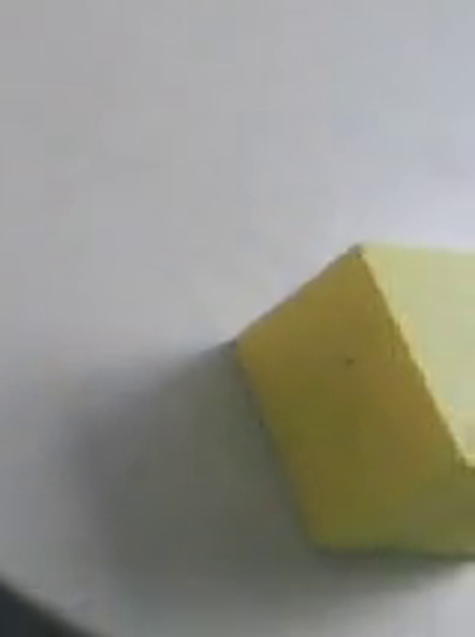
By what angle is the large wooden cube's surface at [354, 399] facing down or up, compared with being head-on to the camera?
up by 1°

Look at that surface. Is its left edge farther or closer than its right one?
farther

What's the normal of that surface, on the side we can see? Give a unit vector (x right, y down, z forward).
(-0.76, -0.04, -0.65)

